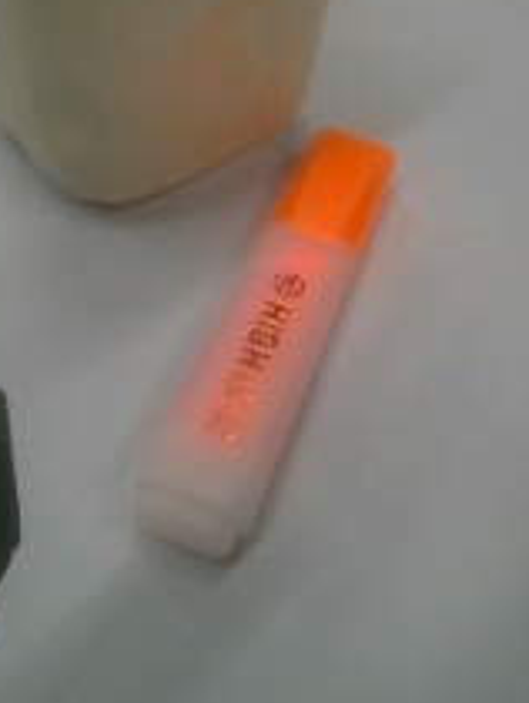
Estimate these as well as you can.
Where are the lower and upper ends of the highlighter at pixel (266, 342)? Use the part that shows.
(175, 543) and (361, 133)
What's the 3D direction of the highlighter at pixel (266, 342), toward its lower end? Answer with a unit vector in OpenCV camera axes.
[-0.35, 0.77, -0.54]
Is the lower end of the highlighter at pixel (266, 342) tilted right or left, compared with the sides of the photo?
Left.
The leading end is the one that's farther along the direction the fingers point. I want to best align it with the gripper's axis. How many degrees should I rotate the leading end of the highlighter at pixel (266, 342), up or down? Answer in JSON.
{"turn": "down", "degrees": 39}
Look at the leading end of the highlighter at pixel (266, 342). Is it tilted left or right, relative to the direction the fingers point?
Right.
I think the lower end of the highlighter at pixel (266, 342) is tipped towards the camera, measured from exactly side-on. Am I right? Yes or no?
Yes.
